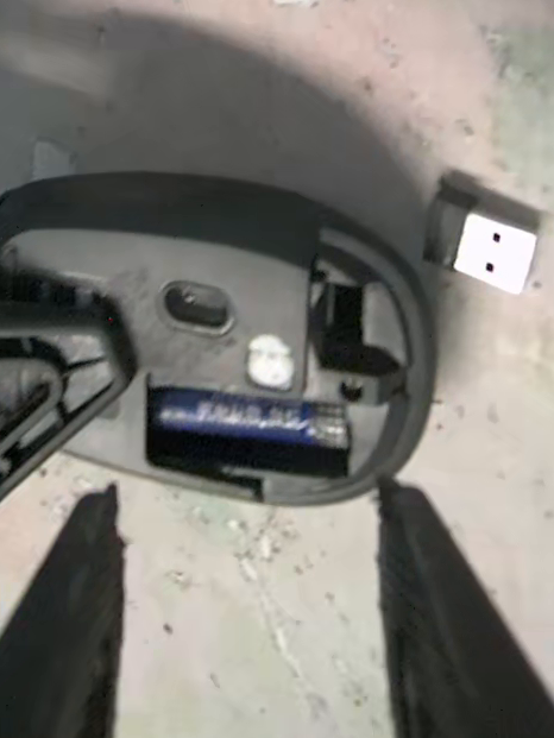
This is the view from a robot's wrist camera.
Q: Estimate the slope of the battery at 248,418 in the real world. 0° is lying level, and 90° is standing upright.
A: 24 deg
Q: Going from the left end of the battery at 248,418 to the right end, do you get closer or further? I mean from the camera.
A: Closer
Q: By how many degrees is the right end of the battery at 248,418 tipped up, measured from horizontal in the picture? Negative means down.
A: -6
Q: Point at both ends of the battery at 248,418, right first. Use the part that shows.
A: 350,430 and 148,407
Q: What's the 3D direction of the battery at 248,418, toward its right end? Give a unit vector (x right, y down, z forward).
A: (0.99, 0.07, -0.14)
